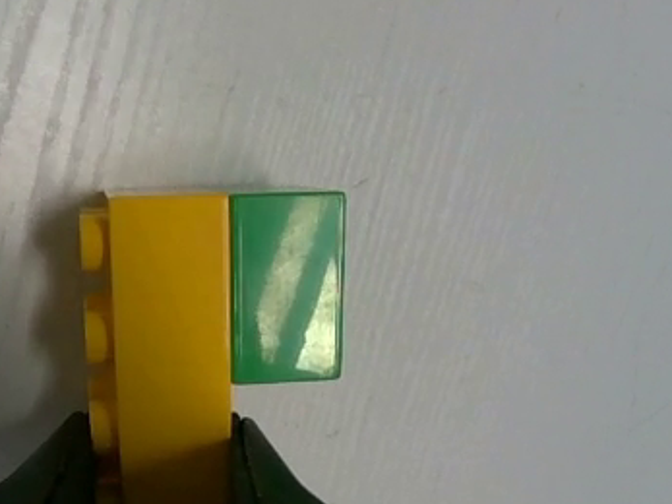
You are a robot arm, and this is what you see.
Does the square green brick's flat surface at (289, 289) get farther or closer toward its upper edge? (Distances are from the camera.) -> closer
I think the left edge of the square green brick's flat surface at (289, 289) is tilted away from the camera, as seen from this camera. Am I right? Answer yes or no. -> no
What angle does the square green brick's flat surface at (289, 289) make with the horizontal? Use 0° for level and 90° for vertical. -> 6 degrees
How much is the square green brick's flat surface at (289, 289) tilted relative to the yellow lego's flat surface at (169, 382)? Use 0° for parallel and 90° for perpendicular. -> 9 degrees
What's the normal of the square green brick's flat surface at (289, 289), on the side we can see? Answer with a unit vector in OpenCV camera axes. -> x=0.43, y=0.10, z=-0.89
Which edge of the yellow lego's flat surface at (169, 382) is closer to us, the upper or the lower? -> upper
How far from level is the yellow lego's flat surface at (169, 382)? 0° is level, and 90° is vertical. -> 15 degrees
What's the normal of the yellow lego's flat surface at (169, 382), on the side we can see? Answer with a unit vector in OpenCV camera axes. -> x=0.29, y=0.13, z=-0.95
